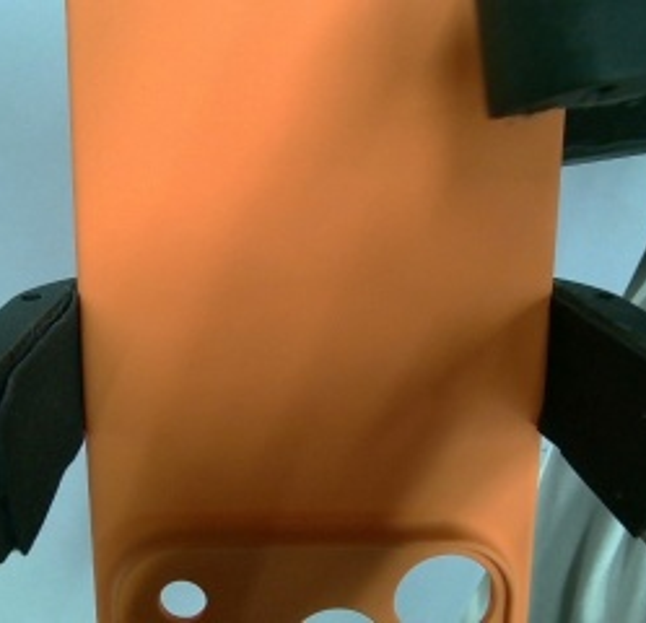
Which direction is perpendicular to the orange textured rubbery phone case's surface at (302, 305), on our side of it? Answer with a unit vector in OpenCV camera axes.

(0.12, 0.14, -0.98)

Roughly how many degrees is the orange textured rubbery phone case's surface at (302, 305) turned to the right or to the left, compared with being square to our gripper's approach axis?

Right by 2°.

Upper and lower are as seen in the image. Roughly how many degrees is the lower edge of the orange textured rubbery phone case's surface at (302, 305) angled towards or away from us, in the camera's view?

Away by 7°.

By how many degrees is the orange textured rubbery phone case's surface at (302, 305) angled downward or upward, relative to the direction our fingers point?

Up by 11°.

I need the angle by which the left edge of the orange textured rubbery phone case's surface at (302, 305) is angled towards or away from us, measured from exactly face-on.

Towards by 5°.

